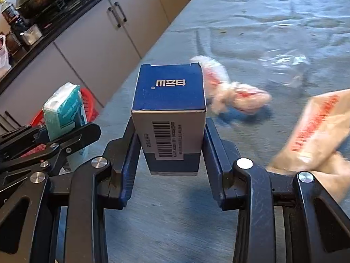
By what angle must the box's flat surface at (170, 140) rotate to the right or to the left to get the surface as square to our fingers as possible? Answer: Turn it 2 deg to the right.
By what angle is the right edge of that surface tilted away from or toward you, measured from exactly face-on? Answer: 3 deg toward me.
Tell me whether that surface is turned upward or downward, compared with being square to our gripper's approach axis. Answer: Downward.
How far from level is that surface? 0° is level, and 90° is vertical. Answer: 90 deg.
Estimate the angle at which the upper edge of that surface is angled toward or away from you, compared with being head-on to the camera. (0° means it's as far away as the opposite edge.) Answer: 58 deg toward me.
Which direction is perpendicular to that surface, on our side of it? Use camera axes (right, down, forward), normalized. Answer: (-0.01, 0.83, -0.56)
